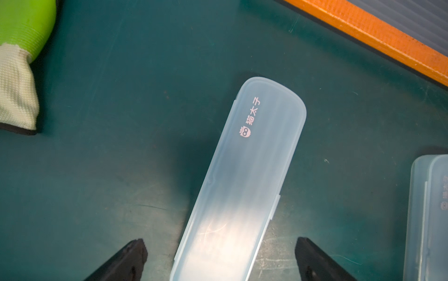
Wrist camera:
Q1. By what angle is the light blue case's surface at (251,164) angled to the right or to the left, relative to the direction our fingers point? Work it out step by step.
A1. Normal (right, down, forward): x=0.14, y=0.01, z=-0.99
Fingers: x=-0.02, y=-0.39, z=0.92
Result: 8° right

